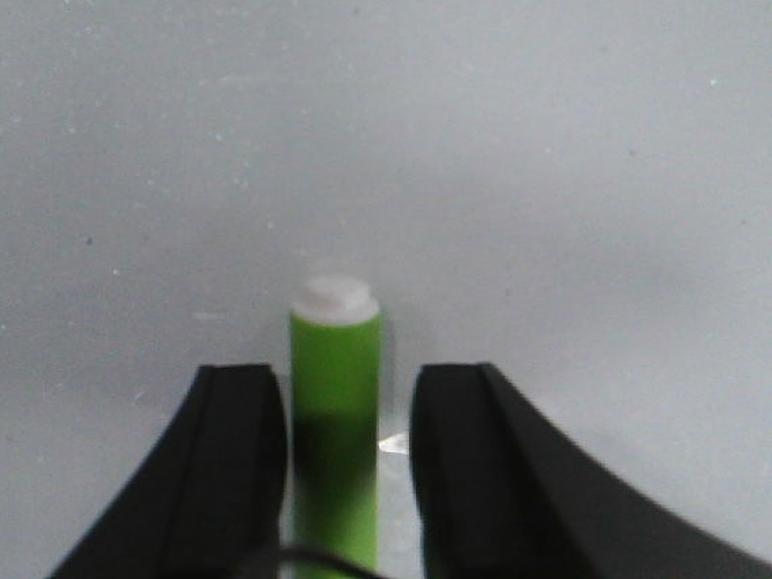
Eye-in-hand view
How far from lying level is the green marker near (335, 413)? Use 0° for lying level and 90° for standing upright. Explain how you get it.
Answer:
Ends: upper (337, 277); lower (333, 567)
Axis, lower to upper (right, down, forward): (0.02, -0.98, -0.20)
Up: (0.10, 0.24, -0.96)
Result: 2 degrees.
